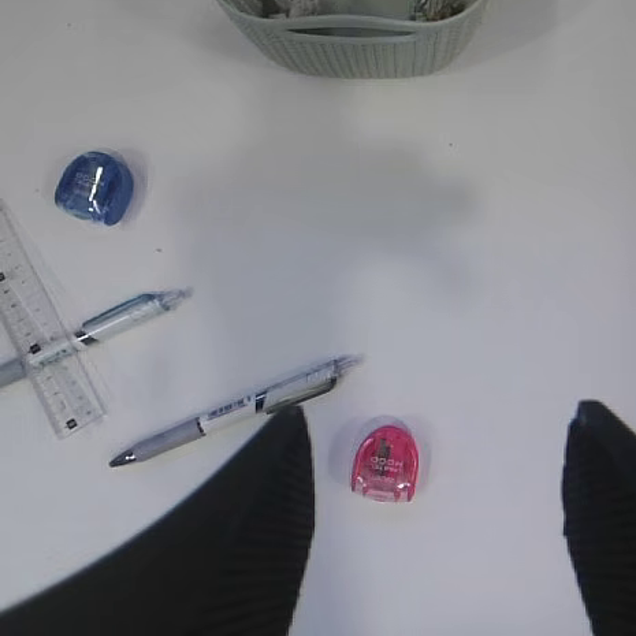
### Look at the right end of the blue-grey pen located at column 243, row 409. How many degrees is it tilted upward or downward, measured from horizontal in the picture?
Up by 22°

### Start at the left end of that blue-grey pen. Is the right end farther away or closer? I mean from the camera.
Closer

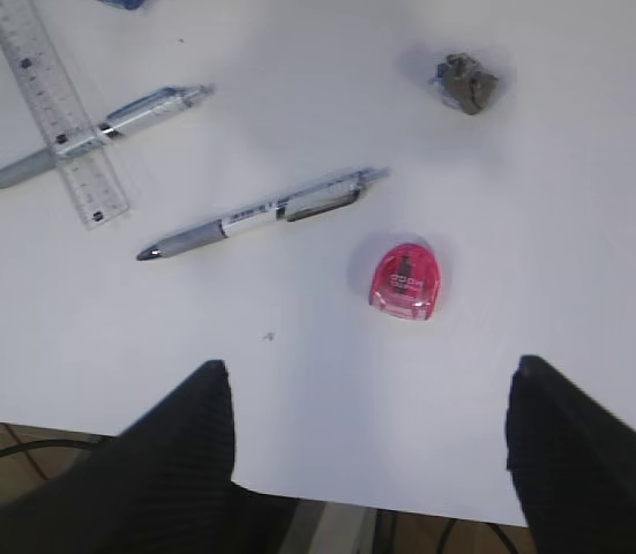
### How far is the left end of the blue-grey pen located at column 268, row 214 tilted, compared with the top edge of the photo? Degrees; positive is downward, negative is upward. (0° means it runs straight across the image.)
17

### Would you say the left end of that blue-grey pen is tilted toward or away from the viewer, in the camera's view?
Away

